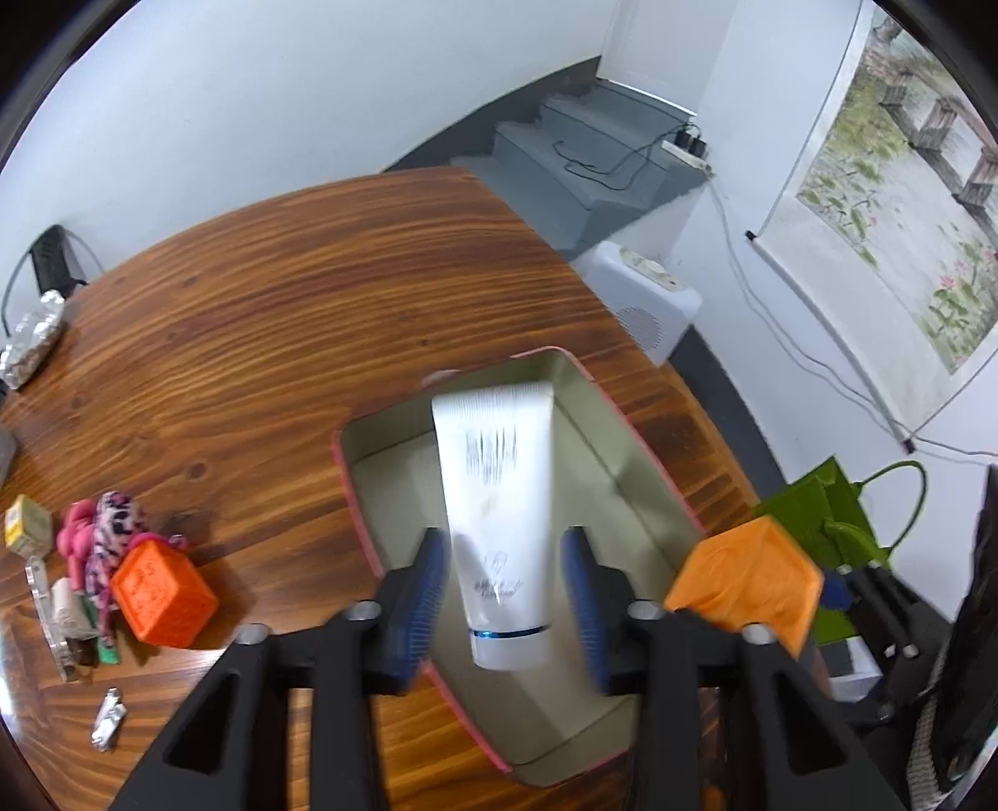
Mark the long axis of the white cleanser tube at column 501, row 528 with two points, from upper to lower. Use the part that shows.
column 490, row 386 and column 512, row 670

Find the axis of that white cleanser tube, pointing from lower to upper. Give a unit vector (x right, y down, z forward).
x=-0.07, y=-1.00, z=0.01

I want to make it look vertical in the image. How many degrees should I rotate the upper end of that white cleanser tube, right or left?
Turn it right by 4°

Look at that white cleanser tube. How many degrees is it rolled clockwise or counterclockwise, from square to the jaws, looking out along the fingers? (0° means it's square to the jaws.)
Counterclockwise by 4°

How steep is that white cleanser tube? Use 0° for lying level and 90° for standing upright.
34°

